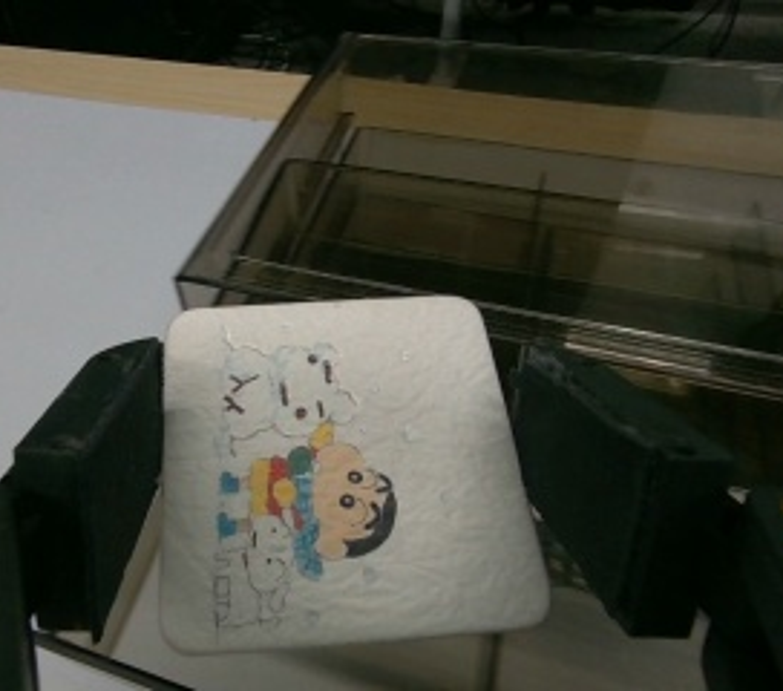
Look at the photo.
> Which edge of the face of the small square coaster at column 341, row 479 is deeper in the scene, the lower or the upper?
upper
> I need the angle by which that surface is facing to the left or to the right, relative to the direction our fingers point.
left by 1 deg
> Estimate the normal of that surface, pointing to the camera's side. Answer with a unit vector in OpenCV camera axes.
[0.15, -0.40, -0.90]
